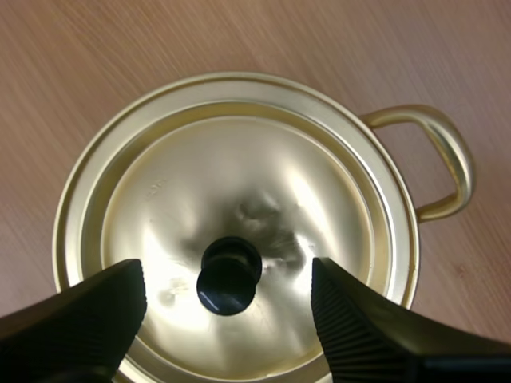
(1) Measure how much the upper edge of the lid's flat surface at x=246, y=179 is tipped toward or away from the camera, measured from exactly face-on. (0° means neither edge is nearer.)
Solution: Toward by 2°.
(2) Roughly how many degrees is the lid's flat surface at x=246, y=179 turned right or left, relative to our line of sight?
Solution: Left by 5°.
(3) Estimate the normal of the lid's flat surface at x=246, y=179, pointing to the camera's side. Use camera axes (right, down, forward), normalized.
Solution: x=-0.06, y=0.08, z=-1.00
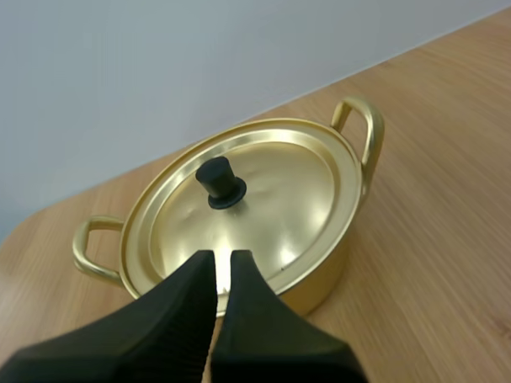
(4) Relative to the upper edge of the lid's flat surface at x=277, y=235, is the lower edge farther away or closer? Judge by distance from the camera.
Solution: Closer.
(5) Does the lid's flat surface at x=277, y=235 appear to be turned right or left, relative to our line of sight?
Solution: Left.
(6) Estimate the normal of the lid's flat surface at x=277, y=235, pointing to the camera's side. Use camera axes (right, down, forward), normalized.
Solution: x=-0.33, y=-0.71, z=-0.62
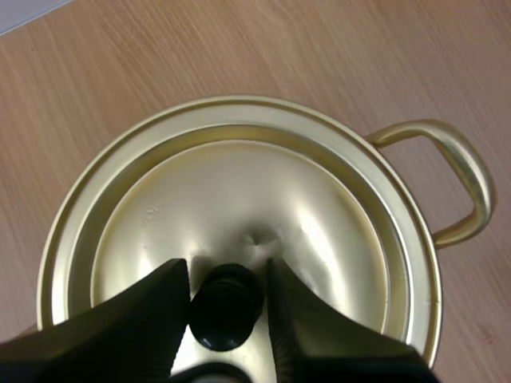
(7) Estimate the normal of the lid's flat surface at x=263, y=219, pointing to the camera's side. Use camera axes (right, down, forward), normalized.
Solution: x=-0.08, y=-0.03, z=-1.00
